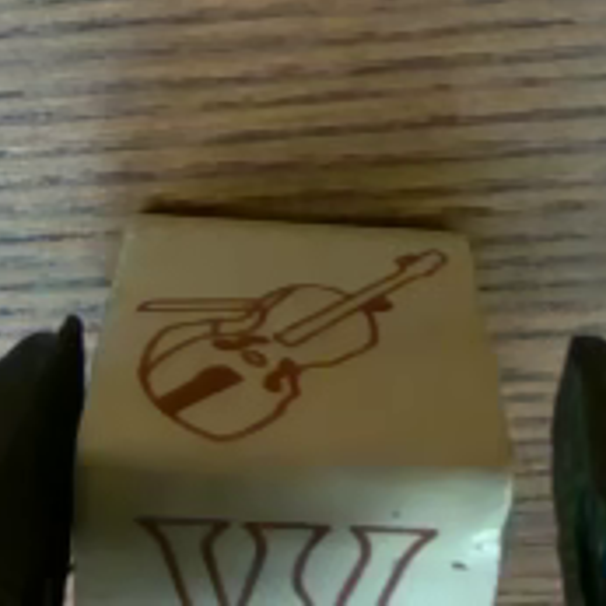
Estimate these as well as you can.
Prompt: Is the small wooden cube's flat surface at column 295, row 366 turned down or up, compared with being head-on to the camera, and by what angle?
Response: 44° up

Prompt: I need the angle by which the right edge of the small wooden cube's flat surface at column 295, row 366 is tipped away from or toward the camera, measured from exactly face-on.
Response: 3° away

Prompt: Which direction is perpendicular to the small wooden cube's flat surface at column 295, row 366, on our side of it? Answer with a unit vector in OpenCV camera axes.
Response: [0.04, -0.73, -0.68]

